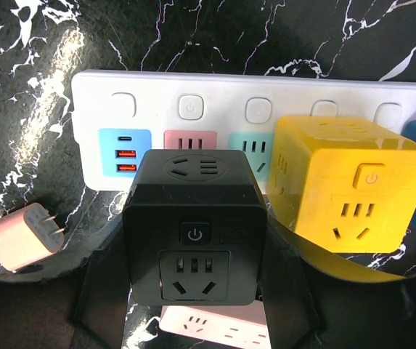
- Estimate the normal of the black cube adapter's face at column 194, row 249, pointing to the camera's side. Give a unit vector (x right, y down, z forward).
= (0.04, 0.34, -0.94)
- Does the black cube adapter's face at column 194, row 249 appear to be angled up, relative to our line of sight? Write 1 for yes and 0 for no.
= 0
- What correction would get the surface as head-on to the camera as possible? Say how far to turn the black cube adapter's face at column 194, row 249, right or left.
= 0°
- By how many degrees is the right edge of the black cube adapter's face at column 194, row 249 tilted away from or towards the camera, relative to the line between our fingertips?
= 1° away
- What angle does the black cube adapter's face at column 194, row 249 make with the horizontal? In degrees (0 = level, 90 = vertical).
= 4°
